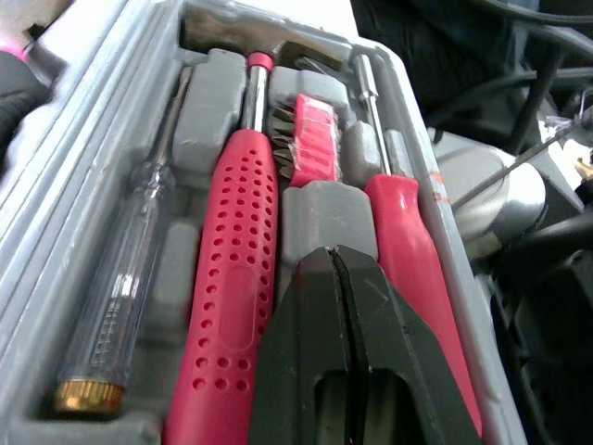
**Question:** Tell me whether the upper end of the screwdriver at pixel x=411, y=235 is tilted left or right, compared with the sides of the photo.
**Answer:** Left.

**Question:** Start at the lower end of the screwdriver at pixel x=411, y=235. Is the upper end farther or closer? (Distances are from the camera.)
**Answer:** Farther.

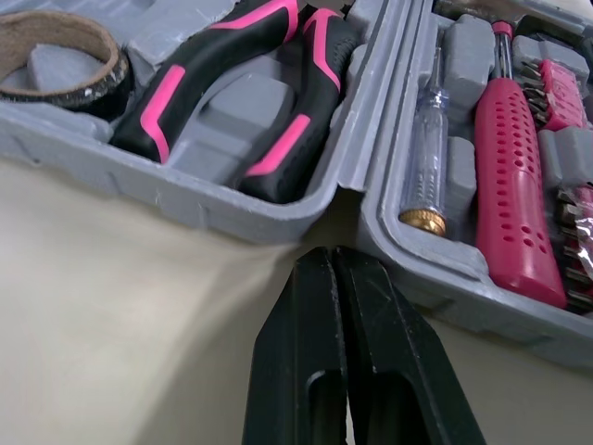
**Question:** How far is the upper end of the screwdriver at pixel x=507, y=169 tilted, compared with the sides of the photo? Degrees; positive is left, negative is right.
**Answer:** 5

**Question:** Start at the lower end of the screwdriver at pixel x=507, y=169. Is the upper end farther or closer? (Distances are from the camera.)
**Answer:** Farther.

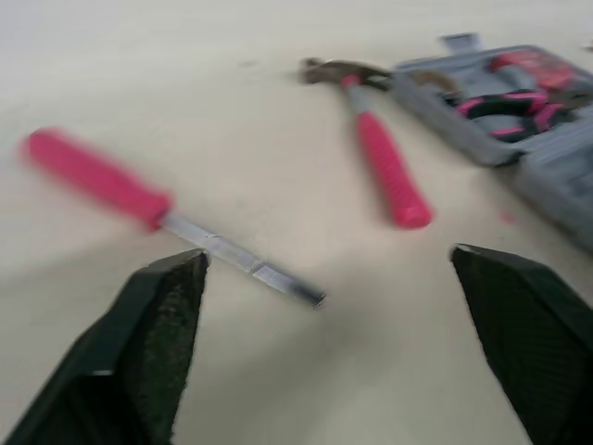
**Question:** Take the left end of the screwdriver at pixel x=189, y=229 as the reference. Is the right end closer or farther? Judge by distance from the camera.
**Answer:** Closer.

